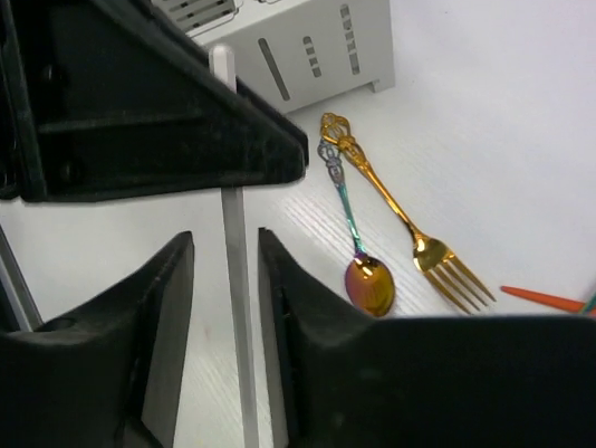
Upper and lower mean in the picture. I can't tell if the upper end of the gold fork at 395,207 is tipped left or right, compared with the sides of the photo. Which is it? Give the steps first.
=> Ends: upper 324,114; lower 475,311
Result: left
